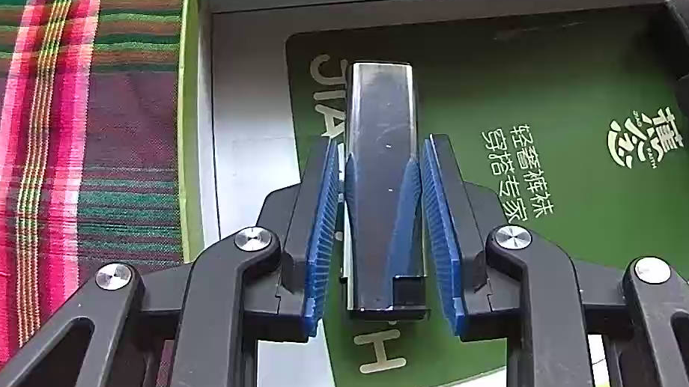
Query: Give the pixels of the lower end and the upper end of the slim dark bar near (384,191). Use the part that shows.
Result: (386,321) and (383,61)
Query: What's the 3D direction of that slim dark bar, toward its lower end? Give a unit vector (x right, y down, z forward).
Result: x=-0.02, y=0.97, z=-0.25
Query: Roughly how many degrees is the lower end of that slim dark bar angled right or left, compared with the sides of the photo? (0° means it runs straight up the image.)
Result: 1° right
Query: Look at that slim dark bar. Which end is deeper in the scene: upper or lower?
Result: upper
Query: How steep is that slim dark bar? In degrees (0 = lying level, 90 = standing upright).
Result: 1°
